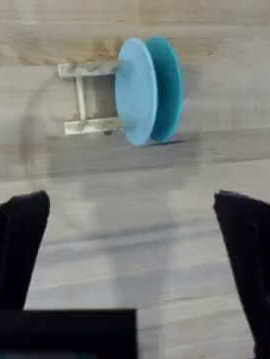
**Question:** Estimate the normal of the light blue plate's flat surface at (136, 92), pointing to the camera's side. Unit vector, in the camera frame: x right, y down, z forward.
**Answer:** (-0.93, 0.12, -0.35)

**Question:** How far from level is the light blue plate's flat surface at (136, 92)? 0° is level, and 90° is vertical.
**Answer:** 83°.

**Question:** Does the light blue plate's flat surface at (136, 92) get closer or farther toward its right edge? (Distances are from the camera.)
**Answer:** Closer.

